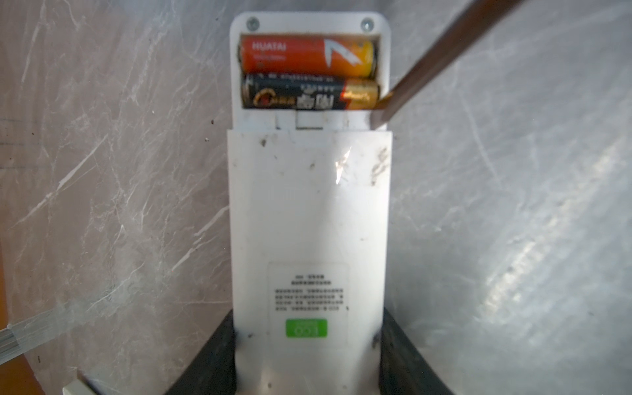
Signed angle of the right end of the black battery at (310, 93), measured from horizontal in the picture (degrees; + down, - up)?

3

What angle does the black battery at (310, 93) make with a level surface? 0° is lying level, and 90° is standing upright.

26 degrees

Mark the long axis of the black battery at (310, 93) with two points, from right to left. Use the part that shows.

(379, 96) and (241, 90)

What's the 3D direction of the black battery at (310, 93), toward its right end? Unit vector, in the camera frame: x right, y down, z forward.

x=1.00, y=0.04, z=0.03

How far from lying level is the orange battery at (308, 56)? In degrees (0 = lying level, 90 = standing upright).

26 degrees

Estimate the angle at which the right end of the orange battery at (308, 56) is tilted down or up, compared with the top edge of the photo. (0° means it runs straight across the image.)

Down by 5 degrees

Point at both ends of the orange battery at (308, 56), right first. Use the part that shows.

(376, 61) and (239, 50)

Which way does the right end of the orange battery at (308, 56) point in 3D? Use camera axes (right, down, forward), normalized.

x=1.00, y=0.07, z=0.05

